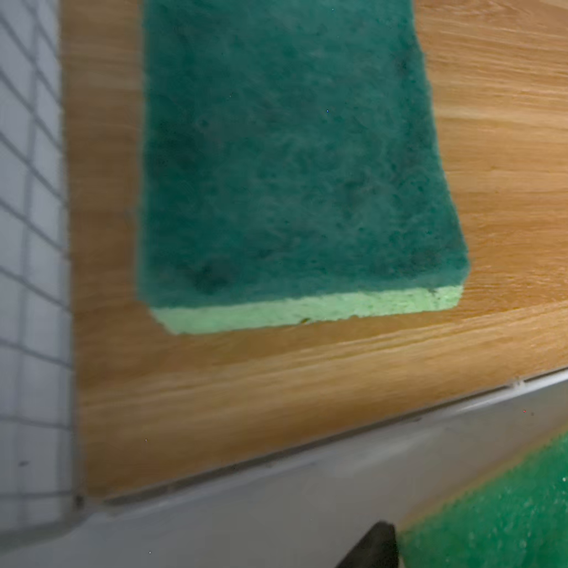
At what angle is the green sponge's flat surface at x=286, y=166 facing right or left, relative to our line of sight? 4 deg left
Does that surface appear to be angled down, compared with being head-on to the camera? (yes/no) no
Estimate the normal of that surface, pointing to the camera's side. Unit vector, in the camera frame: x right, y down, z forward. x=-0.10, y=-0.40, z=-0.91
